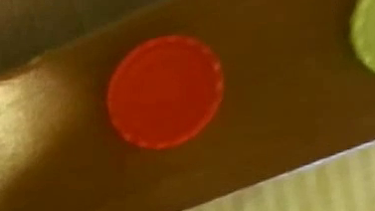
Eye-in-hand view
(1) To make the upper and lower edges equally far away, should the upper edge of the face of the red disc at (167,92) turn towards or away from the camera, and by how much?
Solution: Turn it away from the camera by 3°.
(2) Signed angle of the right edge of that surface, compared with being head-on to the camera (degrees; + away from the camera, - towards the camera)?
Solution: 13
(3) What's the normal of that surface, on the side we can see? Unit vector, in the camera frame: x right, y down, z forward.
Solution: x=0.24, y=0.07, z=-0.97
